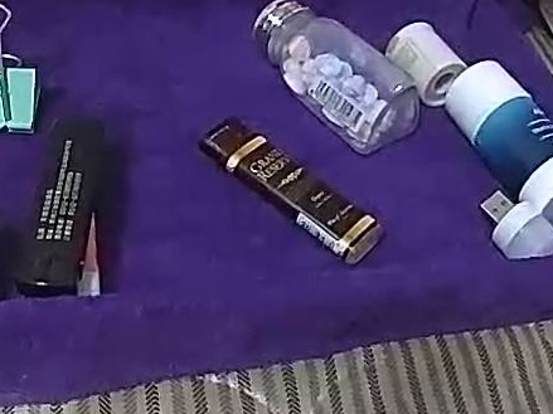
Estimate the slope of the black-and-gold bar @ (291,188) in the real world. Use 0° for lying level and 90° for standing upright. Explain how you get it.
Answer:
Ends: right (371,252); left (210,127)
Axis, left to right (right, down, forward): (0.75, 0.59, -0.32)
Up: (0.19, -0.67, -0.72)
Result: 2°
